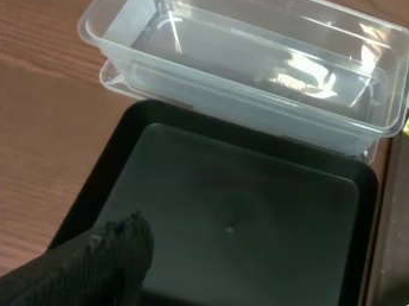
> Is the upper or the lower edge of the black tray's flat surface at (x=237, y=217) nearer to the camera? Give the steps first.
Normal (right, down, forward): (-0.09, -0.33, -0.94)
Result: The lower edge.
